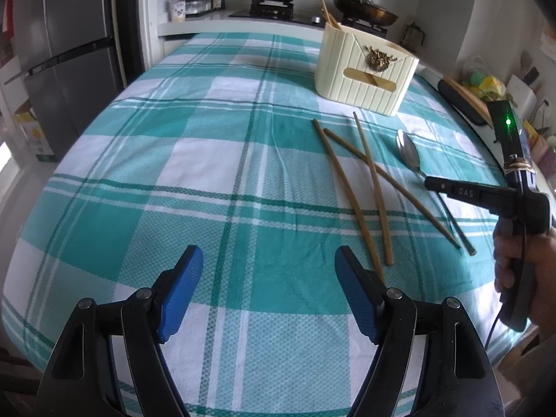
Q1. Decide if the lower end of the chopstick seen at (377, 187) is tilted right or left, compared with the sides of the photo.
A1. right

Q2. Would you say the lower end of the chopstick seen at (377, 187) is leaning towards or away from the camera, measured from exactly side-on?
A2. towards the camera

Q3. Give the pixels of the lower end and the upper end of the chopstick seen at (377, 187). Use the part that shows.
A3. (390, 265) and (354, 111)

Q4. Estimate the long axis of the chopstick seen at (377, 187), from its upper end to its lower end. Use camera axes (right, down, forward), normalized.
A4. (-0.08, 0.84, -0.54)

